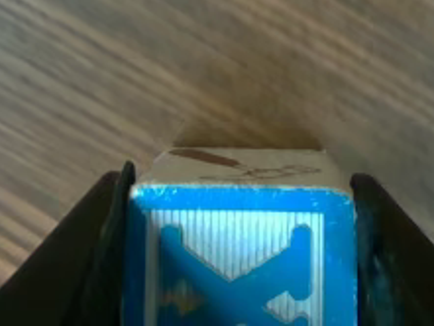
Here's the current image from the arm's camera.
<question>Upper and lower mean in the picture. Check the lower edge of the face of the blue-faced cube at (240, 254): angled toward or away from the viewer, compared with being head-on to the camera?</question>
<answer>away from the viewer</answer>
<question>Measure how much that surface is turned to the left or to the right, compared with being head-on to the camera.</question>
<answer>to the left by 2 degrees</answer>
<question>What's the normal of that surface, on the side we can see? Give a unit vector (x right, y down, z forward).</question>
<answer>(-0.07, 0.24, -0.97)</answer>
